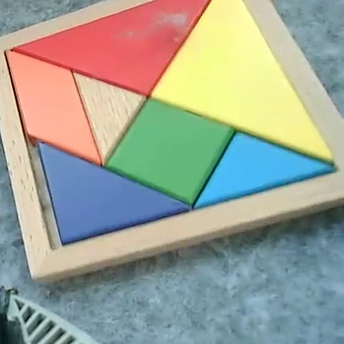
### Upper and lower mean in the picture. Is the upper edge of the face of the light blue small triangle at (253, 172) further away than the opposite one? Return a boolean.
true

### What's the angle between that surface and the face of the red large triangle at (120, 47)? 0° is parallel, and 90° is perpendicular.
2°

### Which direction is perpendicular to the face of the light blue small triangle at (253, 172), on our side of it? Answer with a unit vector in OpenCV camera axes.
x=0.04, y=-0.47, z=-0.88

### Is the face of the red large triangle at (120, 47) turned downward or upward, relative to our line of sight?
up

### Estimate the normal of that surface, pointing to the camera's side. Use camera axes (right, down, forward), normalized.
x=0.03, y=-0.50, z=-0.87

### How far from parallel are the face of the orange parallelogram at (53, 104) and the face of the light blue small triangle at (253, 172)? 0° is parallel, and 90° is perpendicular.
2°

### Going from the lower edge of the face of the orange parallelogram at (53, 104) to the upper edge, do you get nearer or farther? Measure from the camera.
farther

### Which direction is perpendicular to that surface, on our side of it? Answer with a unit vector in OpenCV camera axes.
x=0.07, y=-0.49, z=-0.87

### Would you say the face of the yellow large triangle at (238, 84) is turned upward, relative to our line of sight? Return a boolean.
true

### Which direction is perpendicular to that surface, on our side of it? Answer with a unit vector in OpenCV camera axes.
x=0.05, y=-0.49, z=-0.87

